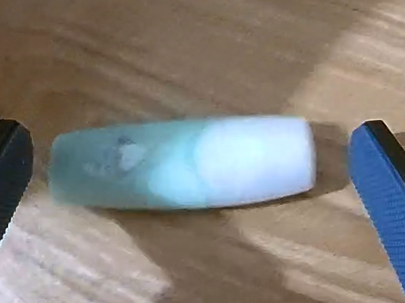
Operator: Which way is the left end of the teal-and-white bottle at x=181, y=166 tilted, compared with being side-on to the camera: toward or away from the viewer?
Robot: Away from the viewer.
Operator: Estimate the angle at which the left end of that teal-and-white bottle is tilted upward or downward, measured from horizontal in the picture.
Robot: Downward by 4°.
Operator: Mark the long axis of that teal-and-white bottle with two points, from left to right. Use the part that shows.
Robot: x=45, y=171 and x=317, y=152
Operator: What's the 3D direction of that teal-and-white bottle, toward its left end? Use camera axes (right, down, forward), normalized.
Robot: (-0.99, 0.09, 0.13)
